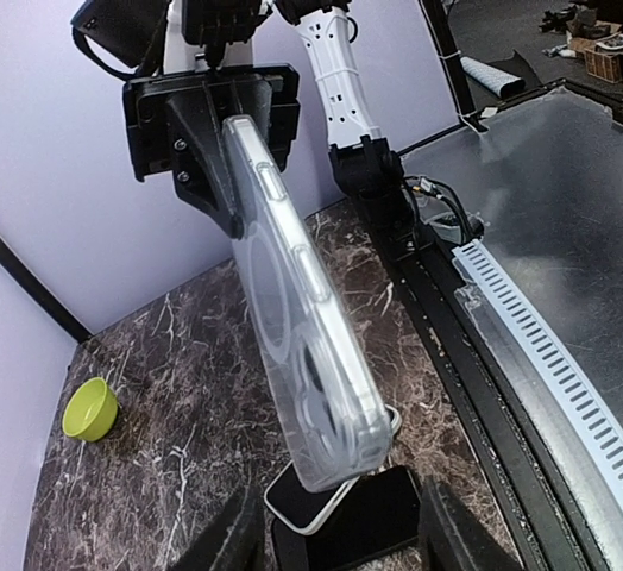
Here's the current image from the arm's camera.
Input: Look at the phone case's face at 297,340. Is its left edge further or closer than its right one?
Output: Further
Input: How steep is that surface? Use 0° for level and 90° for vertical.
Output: 59°
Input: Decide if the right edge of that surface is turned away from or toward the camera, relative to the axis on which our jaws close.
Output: Toward
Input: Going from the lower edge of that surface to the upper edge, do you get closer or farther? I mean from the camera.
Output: Closer
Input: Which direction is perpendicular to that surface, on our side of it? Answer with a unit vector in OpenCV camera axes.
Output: x=-0.91, y=0.16, z=-0.38
